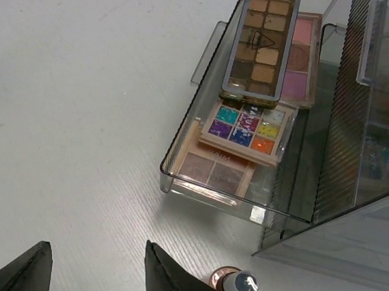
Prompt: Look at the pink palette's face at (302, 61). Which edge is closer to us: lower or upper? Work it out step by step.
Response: Normal (right, down, forward): (0.17, -0.43, -0.89)
Result: The lower edge

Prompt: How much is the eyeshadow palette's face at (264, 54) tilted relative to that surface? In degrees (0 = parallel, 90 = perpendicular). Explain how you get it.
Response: Normal (right, down, forward): (0.14, -0.46, -0.88)
Other normal: (0.17, -0.43, -0.89)
Result: 2°

